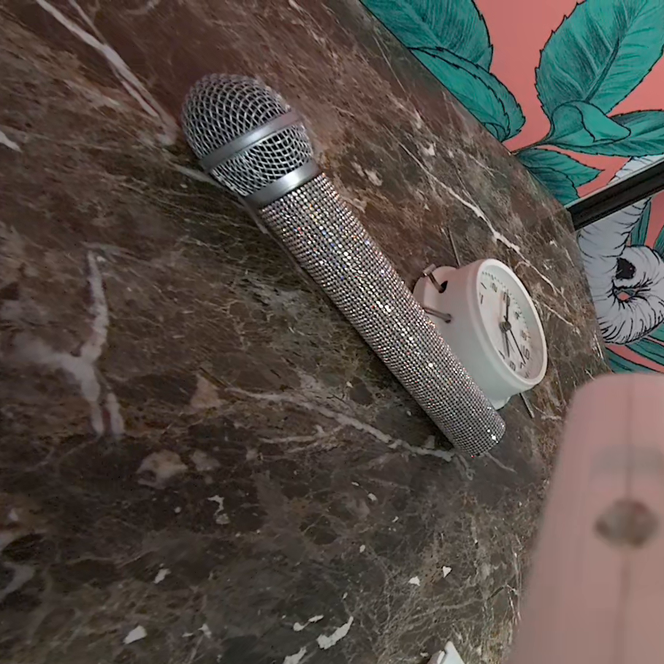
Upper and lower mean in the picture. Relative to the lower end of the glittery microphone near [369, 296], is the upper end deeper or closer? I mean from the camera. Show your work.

Ends: upper [196, 80]; lower [491, 447]
Axis, lower to upper (right, down, forward): (-0.62, -0.75, -0.24)
Result: Closer

